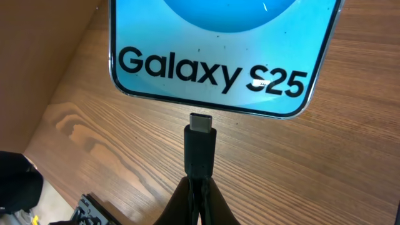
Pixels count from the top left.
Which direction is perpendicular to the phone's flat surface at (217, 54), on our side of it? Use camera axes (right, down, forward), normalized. (-0.09, 0.27, -0.96)
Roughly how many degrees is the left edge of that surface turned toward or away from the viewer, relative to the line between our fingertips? 5° away from the viewer
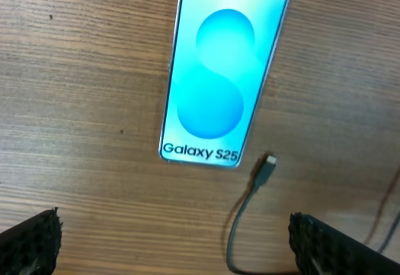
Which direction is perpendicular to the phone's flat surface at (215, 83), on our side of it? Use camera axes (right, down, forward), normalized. (0.09, 0.44, -0.89)
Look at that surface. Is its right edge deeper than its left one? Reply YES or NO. YES
